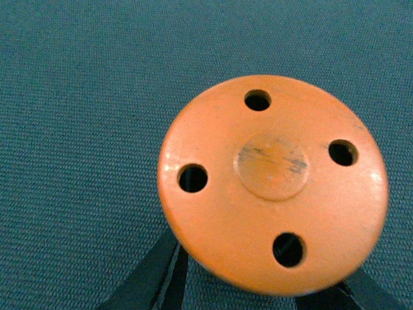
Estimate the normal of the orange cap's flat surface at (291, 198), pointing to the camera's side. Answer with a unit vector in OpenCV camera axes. [-0.01, -0.23, -0.97]
